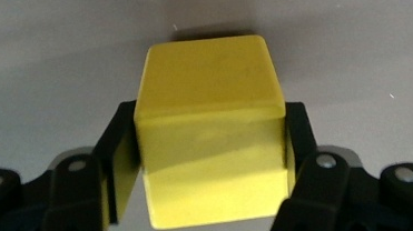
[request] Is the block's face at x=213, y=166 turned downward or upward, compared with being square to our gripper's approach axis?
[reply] down
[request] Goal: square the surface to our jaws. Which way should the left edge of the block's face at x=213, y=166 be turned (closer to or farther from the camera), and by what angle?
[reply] turn it farther from the camera by 3°
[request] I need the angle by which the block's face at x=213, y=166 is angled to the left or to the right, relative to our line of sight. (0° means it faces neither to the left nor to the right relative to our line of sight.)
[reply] right by 1°
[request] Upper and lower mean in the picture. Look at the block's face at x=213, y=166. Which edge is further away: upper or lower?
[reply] lower
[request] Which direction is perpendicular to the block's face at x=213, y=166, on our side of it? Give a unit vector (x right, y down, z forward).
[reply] [-0.01, 0.58, -0.82]
